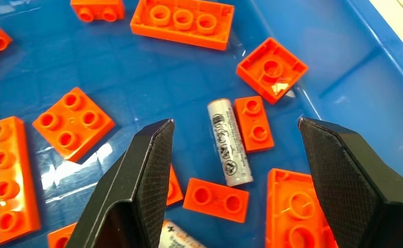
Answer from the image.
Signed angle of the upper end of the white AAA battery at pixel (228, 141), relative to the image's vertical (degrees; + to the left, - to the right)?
15
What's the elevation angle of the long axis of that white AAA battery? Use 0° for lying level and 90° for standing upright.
4 degrees.
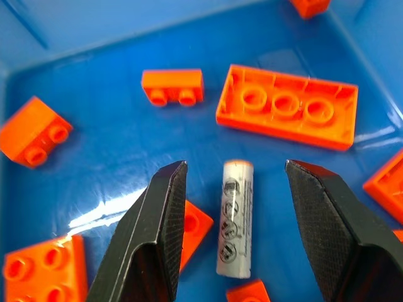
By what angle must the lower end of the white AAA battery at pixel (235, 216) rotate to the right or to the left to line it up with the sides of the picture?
Turn it 1 degree right.
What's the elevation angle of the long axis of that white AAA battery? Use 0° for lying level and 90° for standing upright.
3 degrees.
